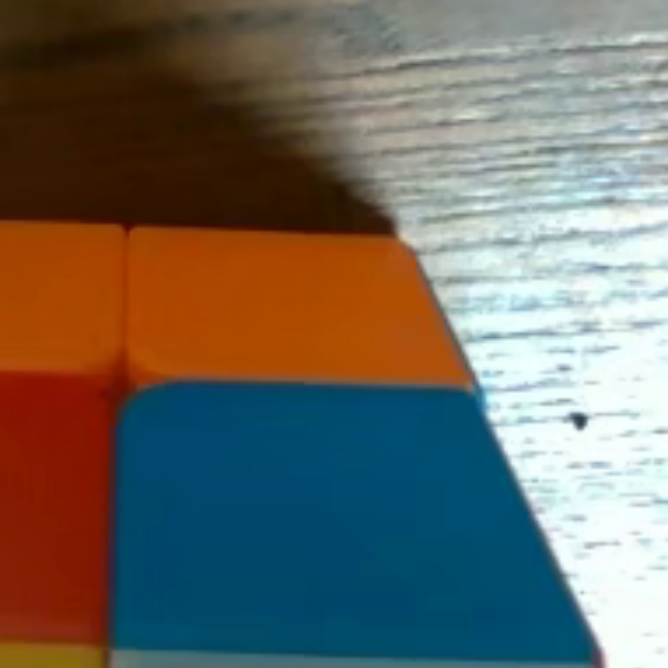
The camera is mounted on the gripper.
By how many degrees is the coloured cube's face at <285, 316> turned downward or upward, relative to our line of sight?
up by 59°
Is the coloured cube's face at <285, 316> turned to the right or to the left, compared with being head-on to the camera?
right
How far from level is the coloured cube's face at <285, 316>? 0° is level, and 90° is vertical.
88°
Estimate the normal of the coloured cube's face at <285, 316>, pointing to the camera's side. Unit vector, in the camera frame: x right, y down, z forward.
x=0.13, y=-0.85, z=-0.51
